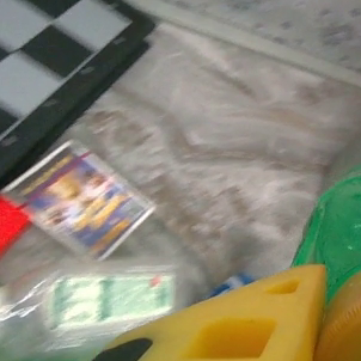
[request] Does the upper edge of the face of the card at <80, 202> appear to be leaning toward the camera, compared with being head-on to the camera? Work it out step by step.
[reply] Normal (right, down, forward): [0.19, -0.28, -0.94]
Result: nope
